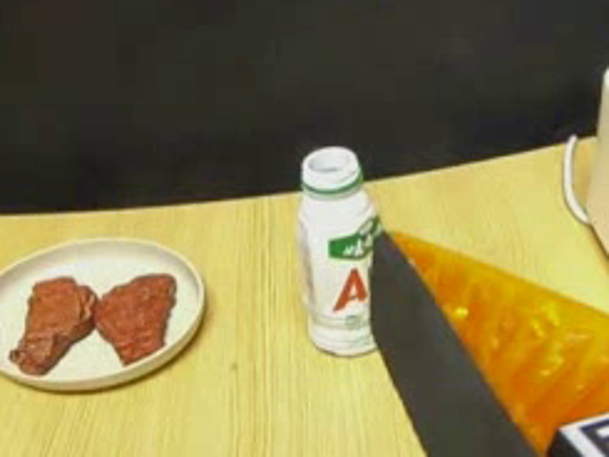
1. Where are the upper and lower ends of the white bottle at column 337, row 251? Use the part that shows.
column 333, row 147 and column 338, row 355
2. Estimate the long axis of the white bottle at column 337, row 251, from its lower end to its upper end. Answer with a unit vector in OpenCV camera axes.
[-0.05, -0.85, -0.52]
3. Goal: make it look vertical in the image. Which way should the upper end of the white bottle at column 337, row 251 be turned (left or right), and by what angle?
turn it right by 2°
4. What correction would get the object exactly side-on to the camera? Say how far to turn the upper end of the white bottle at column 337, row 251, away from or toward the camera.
turn it away from the camera by 34°
